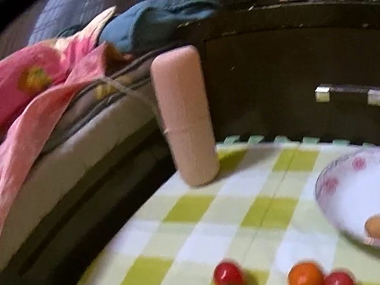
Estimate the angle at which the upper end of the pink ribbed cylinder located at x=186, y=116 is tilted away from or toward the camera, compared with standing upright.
toward the camera by 1 degree
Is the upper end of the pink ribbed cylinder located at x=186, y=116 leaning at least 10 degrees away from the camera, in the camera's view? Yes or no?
no
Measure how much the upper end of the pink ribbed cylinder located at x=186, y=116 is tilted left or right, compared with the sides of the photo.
left by 12 degrees
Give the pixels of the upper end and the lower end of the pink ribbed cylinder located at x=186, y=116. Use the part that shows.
x=174, y=49 and x=202, y=184
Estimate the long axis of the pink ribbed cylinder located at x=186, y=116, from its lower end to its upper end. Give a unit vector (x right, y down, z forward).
x=-0.25, y=-0.89, z=-0.38
